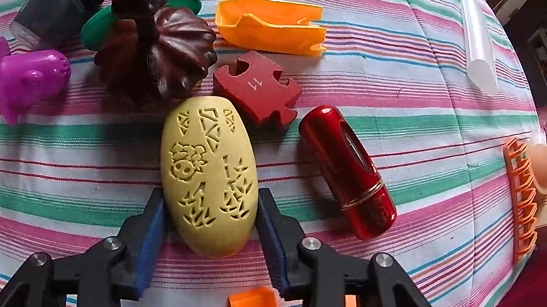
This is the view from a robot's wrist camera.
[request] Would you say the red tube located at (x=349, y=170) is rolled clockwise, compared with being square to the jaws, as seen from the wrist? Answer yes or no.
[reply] No
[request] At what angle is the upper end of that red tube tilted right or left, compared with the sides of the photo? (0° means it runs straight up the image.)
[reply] Left by 28°
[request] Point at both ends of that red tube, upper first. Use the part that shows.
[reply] (x=313, y=109) and (x=380, y=234)
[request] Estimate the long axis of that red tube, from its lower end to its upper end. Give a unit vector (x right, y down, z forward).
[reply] [-0.47, -0.86, 0.18]
